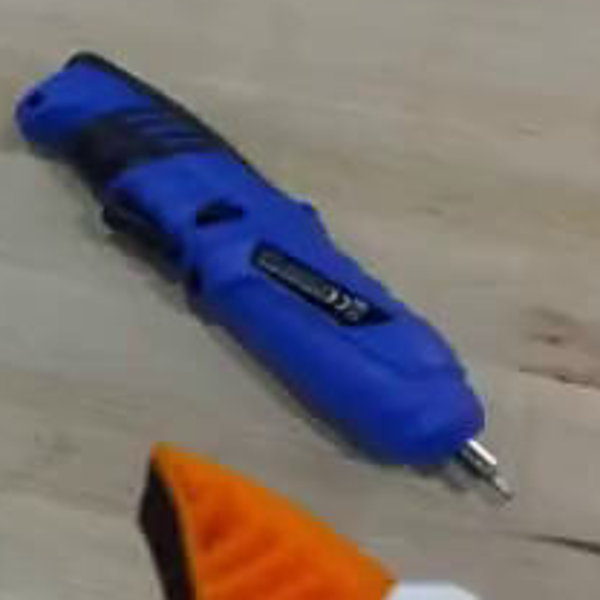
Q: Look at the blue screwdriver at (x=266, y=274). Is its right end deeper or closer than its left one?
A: closer
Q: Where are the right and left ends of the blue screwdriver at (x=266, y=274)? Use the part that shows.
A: (x=506, y=499) and (x=47, y=69)
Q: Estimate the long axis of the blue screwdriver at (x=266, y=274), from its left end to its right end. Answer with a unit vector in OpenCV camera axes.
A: [0.70, 0.71, -0.11]
